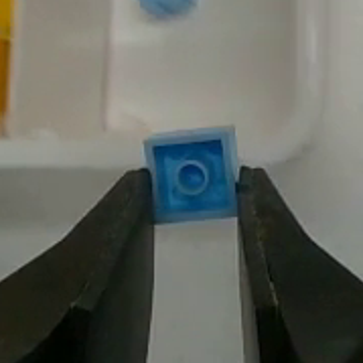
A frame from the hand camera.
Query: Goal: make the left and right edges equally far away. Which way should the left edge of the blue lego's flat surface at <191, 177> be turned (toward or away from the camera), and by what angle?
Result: turn it 1° away from the camera
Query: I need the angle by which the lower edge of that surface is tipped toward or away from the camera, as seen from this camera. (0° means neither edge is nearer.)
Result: 3° toward
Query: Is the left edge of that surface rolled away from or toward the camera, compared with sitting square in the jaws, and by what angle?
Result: 4° toward
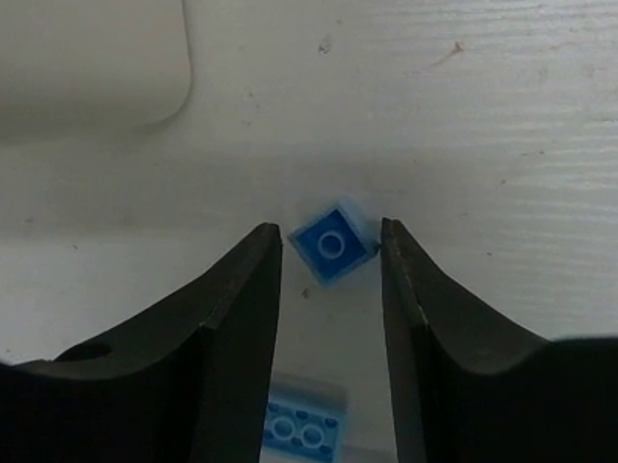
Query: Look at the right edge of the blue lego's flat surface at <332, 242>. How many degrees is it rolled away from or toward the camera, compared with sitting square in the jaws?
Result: 10° toward
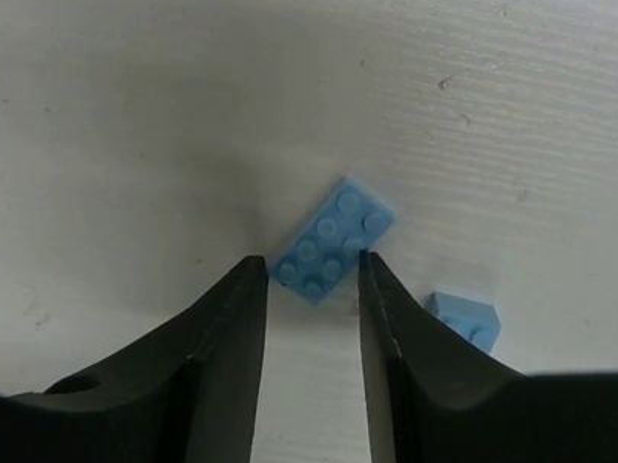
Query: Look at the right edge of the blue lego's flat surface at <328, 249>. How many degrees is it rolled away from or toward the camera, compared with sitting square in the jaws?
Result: 2° toward
